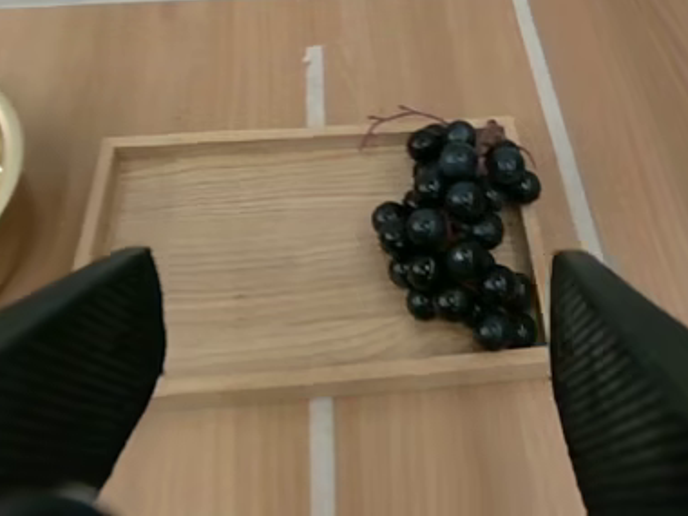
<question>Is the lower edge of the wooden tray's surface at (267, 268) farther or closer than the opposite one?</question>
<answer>Closer</answer>
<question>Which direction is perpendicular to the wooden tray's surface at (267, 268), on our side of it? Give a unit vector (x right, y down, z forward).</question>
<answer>[-0.06, -0.43, -0.90]</answer>
